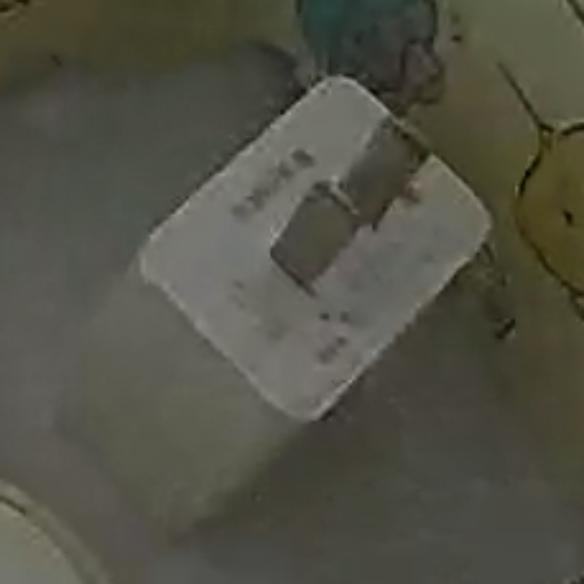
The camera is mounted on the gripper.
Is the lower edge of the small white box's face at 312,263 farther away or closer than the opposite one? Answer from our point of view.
Closer.
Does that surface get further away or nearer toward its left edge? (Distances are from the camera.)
Nearer.
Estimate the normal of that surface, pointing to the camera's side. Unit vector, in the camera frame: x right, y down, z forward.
x=0.32, y=-0.41, z=-0.85
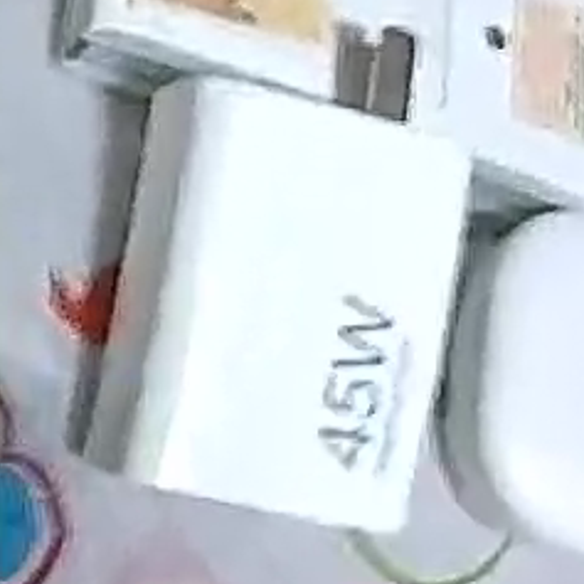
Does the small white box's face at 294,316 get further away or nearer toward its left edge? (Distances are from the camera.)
Nearer.
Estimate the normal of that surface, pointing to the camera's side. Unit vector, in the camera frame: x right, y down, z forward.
x=0.41, y=-0.04, z=-0.91
